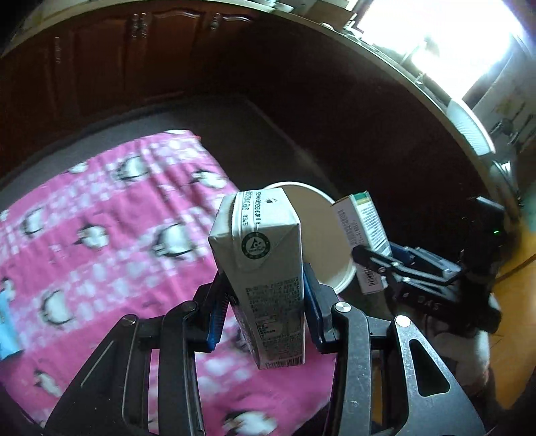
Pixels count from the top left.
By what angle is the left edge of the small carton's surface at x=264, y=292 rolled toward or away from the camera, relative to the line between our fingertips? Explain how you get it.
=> Normal (right, down, forward): [0.10, 0.38, -0.92]
Line between the fingertips: [1.00, 0.01, 0.03]
Result: 4° toward the camera
